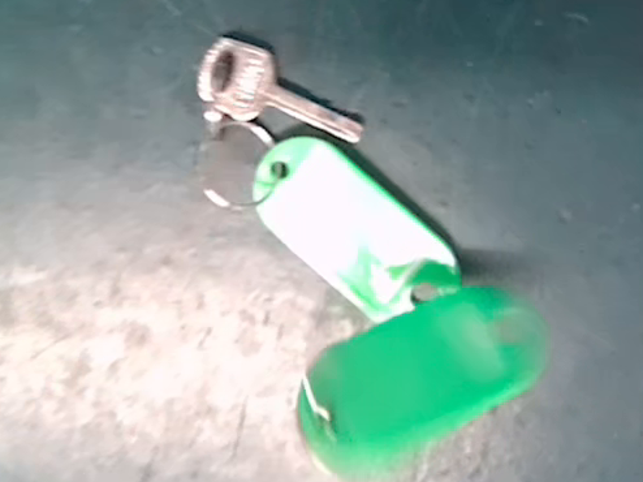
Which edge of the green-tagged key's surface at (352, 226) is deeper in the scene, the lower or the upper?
Lower
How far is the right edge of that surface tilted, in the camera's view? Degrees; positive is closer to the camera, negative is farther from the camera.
6
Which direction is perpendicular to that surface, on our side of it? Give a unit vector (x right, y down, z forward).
(-0.13, 0.28, -0.95)
